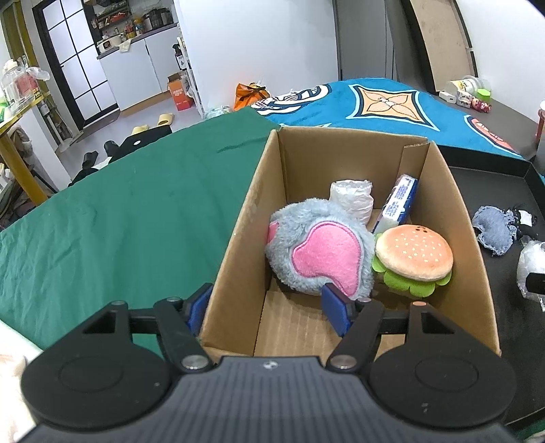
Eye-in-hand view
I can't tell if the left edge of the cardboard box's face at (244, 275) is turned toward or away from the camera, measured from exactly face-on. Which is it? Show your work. Normal (right, down, forward): [0.97, 0.04, -0.24]
Result: Toward
